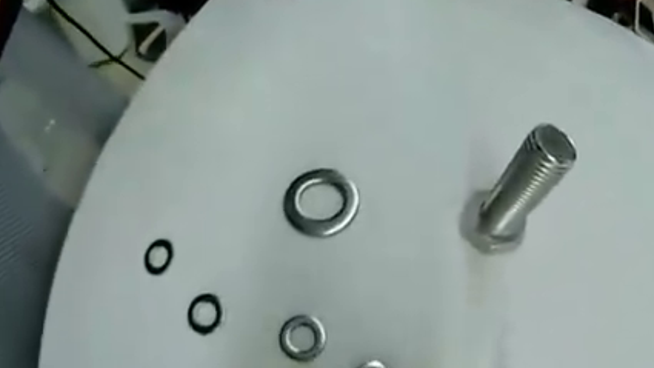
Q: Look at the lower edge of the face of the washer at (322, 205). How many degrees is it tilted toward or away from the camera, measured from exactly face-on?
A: Toward by 29°.
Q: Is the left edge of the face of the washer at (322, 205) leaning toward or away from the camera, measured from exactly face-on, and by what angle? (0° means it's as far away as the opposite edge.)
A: Away by 5°.
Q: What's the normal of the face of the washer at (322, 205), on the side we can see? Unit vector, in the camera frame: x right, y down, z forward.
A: x=-0.06, y=-0.54, z=-0.84
